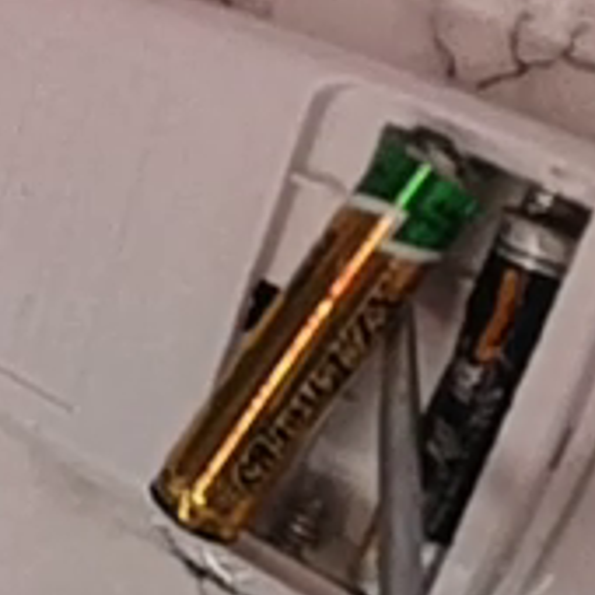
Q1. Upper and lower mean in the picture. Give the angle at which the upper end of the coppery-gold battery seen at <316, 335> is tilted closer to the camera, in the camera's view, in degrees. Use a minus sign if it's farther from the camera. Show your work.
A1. Ends: upper <449, 144>; lower <187, 529>
Axis, lower to upper (right, down, forward): (0.55, -0.83, -0.10)
Result: 7

